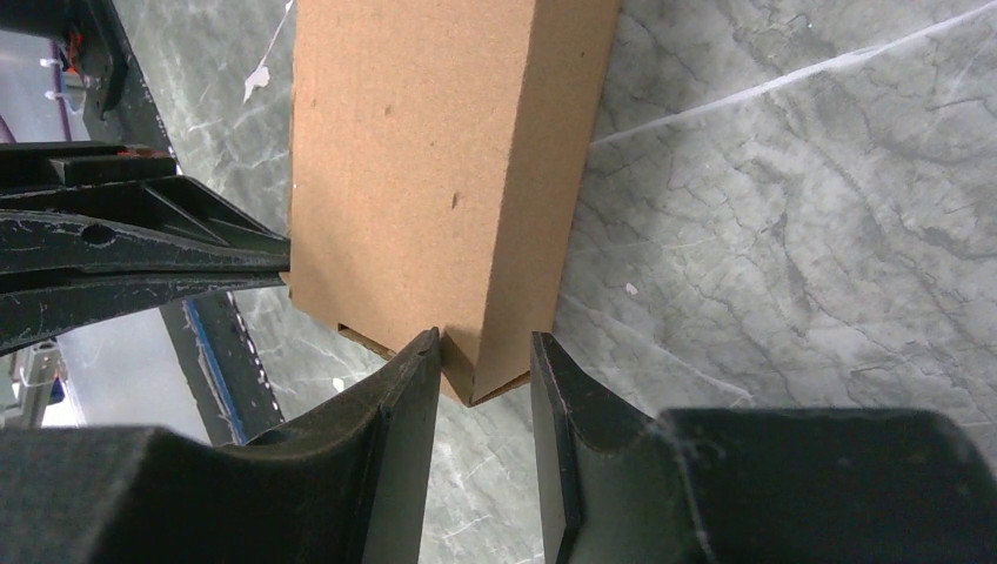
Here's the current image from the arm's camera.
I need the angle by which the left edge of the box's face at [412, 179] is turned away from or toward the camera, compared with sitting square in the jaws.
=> 34° away from the camera
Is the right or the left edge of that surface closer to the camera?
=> the right edge
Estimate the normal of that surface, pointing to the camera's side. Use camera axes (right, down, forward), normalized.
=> (-0.58, 0.16, -0.80)
